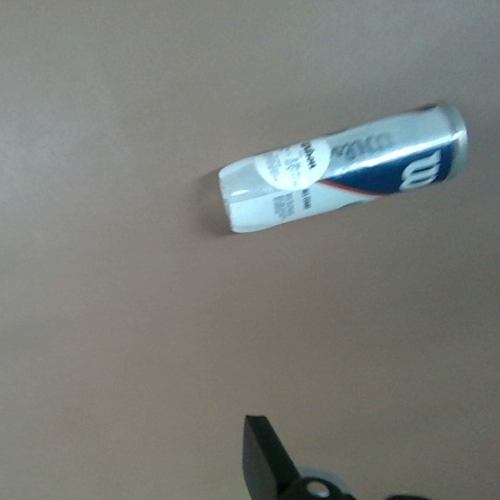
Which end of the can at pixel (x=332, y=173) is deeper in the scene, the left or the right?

Right

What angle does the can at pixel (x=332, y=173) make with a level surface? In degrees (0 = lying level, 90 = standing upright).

1 degree

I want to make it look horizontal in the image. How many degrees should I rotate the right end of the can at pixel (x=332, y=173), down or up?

Turn it 16 degrees down

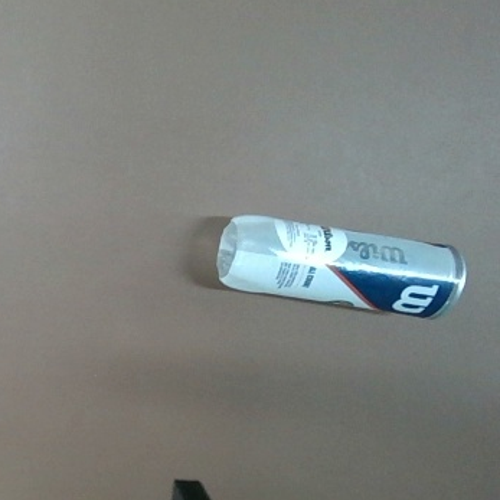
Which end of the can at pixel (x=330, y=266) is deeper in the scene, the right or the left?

Right

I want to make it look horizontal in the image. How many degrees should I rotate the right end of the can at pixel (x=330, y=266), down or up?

Turn it 9 degrees up

